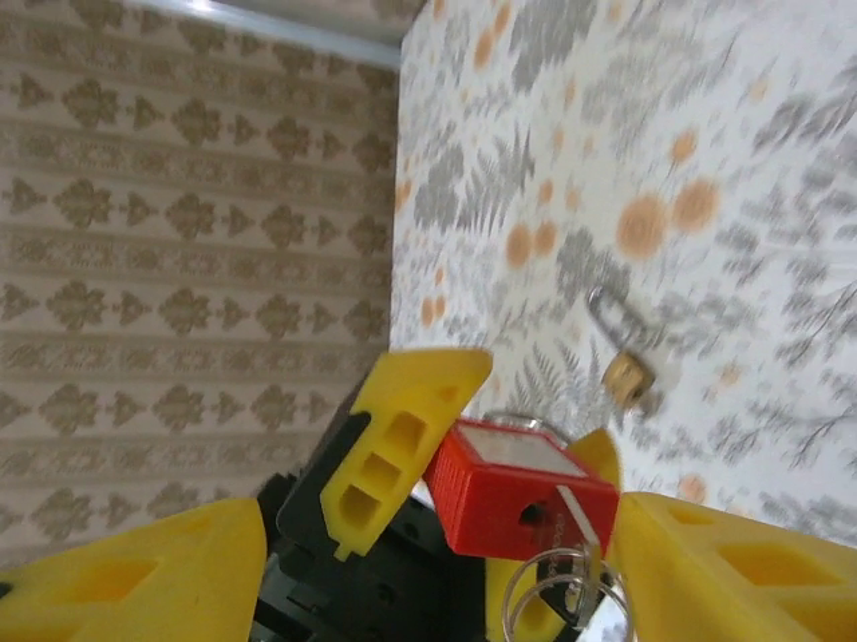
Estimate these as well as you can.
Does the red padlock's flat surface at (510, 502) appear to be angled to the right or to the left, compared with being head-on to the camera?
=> Right
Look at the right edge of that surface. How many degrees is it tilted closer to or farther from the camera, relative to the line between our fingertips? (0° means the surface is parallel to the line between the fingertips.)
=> Farther by 8°
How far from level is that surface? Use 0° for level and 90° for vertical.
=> 76°
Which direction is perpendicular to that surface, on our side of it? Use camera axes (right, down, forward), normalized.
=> x=0.14, y=0.07, z=-0.99
